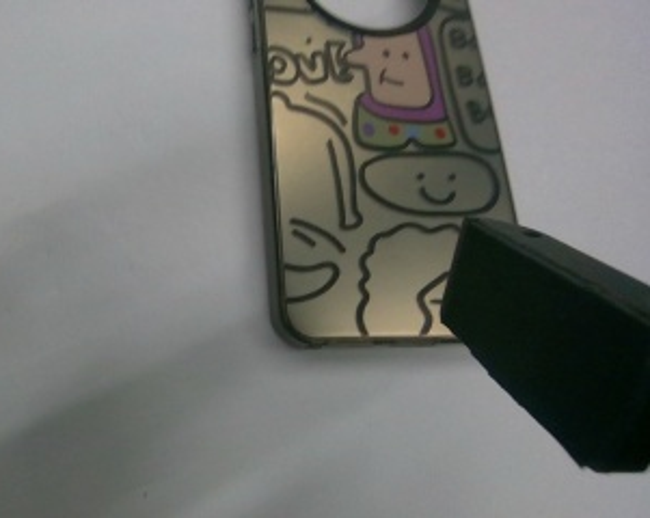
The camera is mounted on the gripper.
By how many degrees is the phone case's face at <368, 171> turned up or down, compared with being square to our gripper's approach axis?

34 degrees up

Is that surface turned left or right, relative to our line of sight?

right

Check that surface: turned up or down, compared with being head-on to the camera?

up

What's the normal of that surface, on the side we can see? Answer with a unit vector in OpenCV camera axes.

[0.38, -0.27, -0.89]

